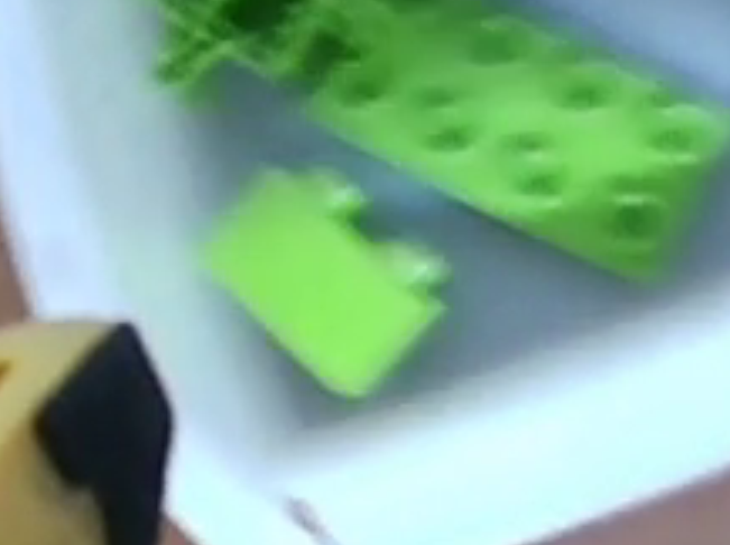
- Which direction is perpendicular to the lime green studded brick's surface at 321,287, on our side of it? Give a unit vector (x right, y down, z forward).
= [-0.10, -0.04, -0.99]
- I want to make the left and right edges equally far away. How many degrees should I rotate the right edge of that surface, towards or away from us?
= Turn it away from us by 7 degrees.
